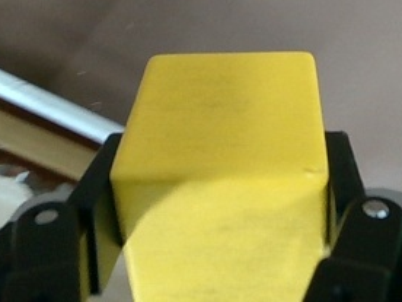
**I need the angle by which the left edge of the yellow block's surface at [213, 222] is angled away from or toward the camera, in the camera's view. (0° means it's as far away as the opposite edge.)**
away by 7 degrees

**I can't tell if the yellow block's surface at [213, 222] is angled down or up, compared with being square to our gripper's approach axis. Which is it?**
down

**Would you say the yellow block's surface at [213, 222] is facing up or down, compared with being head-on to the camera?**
down

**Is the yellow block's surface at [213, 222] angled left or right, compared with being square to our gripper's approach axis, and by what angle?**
left by 1 degree

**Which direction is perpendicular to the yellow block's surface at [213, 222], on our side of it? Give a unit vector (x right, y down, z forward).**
(-0.10, 0.66, -0.74)

